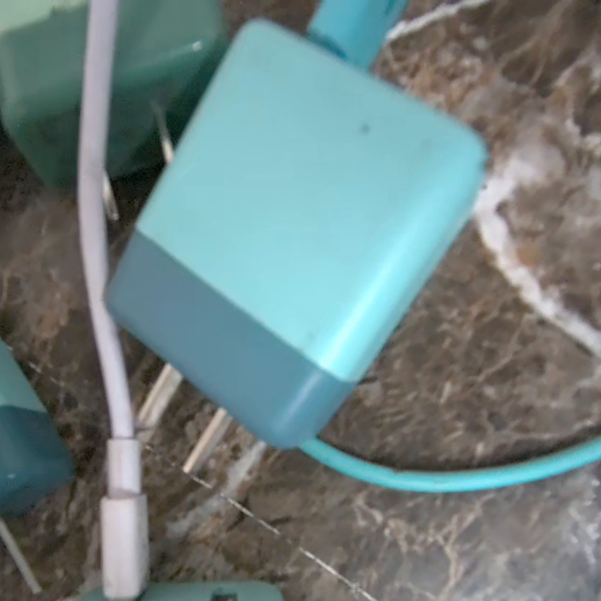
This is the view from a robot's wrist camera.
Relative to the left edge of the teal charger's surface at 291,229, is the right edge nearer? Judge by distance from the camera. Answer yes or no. yes
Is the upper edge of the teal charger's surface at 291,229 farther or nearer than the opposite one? farther
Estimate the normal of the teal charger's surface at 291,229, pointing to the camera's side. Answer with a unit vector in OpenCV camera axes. x=-0.20, y=-0.17, z=-0.97
